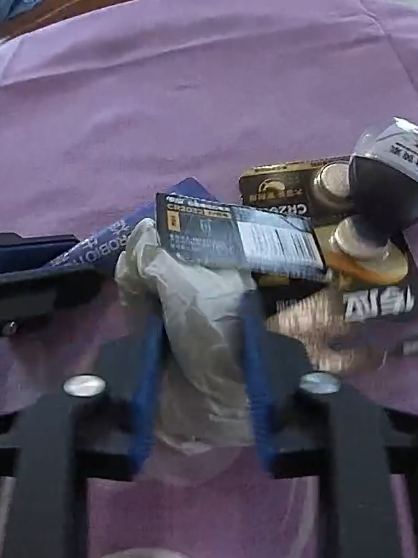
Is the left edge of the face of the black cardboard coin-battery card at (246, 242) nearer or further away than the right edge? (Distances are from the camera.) nearer
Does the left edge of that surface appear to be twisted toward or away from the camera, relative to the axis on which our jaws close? toward the camera
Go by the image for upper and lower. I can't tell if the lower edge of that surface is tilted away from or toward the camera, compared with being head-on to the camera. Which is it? toward the camera
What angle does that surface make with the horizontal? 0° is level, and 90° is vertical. 31 degrees
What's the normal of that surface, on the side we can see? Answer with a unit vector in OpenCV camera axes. [0.38, -0.54, -0.75]
